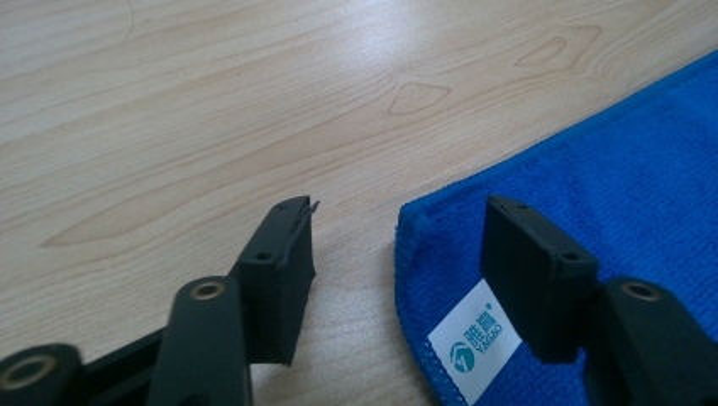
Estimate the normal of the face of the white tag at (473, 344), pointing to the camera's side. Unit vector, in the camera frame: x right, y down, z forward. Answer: x=0.02, y=-0.45, z=-0.89
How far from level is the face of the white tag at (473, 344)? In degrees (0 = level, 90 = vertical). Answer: 3 degrees
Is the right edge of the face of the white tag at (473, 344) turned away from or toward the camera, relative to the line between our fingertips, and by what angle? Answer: 1 degree away
